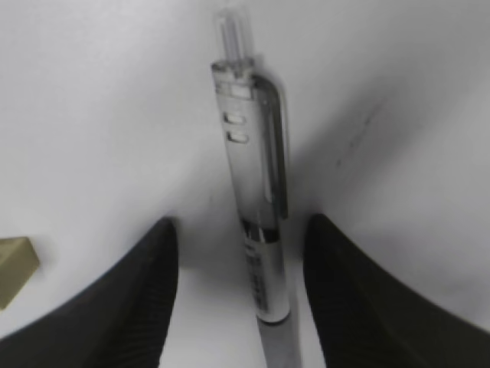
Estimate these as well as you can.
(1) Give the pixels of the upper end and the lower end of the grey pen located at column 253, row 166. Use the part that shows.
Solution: column 231, row 8 and column 276, row 323
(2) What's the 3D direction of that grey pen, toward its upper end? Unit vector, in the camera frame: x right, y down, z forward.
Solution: (-0.14, -0.93, -0.35)
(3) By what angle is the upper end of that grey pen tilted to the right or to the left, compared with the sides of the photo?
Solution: 8 degrees to the left
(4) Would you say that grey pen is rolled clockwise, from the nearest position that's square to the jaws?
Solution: no
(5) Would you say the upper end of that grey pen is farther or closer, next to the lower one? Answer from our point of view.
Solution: closer
